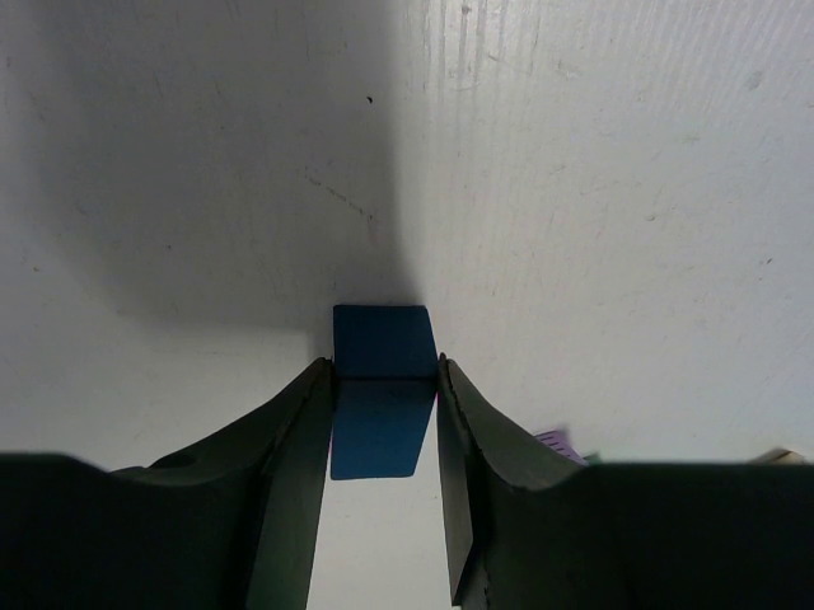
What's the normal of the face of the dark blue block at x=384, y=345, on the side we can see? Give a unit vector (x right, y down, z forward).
[0.14, -0.67, -0.73]
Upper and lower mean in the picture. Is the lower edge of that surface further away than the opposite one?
Nope
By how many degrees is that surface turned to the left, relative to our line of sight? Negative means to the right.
-8
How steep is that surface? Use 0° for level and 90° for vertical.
86°
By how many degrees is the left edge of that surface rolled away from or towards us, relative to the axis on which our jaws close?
Towards by 8°
